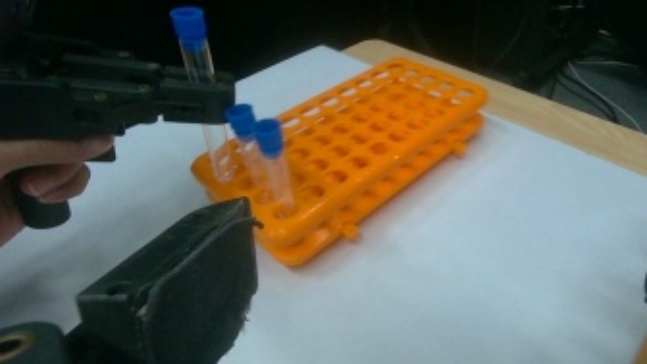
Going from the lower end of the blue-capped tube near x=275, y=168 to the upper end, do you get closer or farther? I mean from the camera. Closer.
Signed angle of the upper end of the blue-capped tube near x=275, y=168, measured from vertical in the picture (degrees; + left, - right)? 13
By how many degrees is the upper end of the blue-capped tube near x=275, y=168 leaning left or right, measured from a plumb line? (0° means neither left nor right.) Right by 4 degrees.
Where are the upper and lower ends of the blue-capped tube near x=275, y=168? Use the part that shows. x=265, y=119 and x=286, y=216
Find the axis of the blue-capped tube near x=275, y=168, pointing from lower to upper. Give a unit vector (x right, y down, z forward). x=-0.07, y=-0.67, z=-0.74
